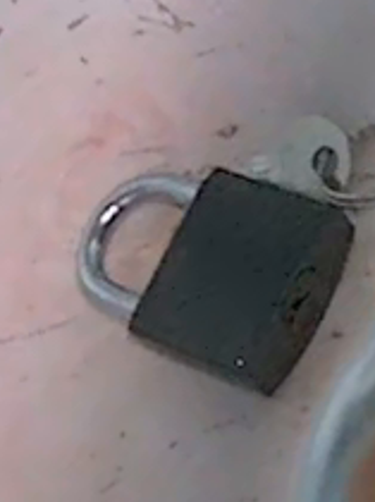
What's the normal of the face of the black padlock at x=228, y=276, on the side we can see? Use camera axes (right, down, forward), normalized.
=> [-0.48, -0.44, -0.76]
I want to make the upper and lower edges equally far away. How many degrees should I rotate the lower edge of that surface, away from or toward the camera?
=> turn it away from the camera by 29°
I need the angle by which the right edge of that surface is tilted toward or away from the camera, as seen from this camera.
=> toward the camera by 31°
